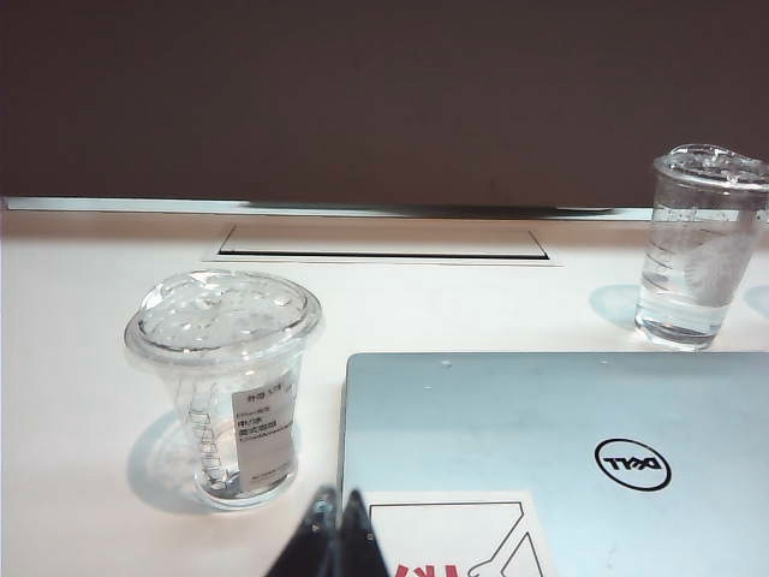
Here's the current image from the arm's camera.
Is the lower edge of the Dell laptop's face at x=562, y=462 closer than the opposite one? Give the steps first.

Normal (right, down, forward): x=0.03, y=-0.89, z=-0.45
Result: Yes

